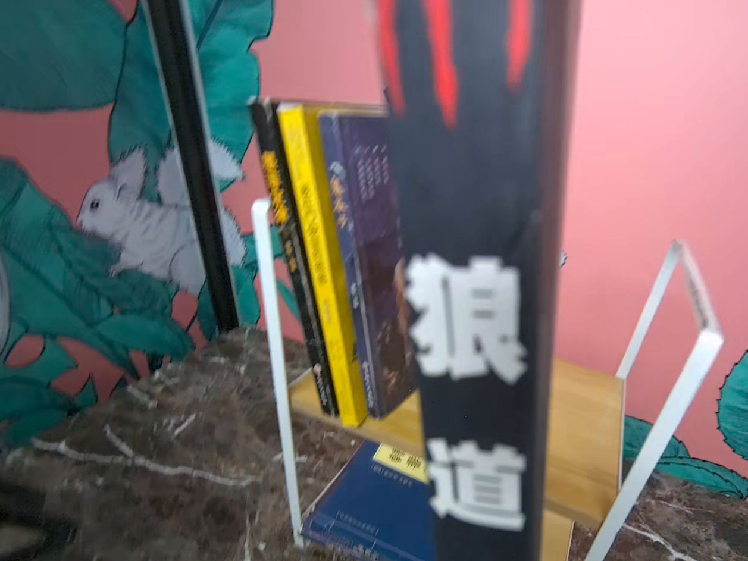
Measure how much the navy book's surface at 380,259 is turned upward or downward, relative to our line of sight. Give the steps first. Normal (right, down, forward): [0.73, 0.13, -0.67]
Result: Down by 9 degrees
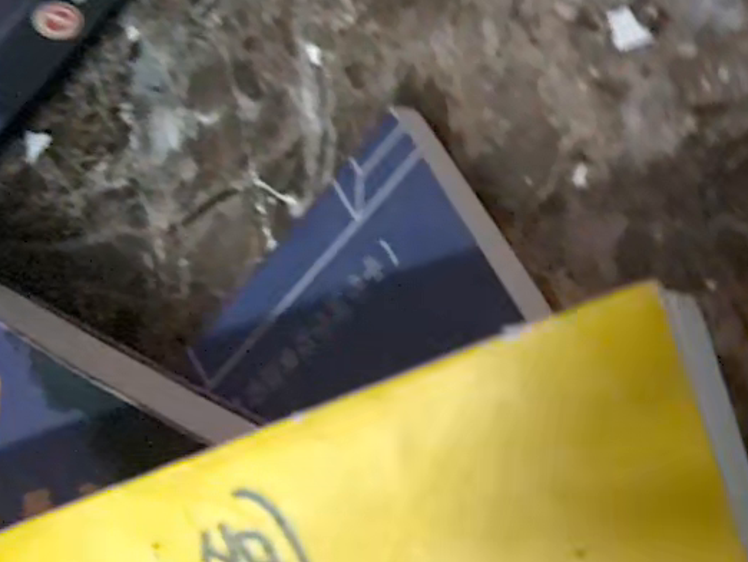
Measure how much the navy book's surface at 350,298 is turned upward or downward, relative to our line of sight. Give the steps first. Normal (right, down, forward): [-0.67, -0.02, -0.74]
Result: 0 degrees
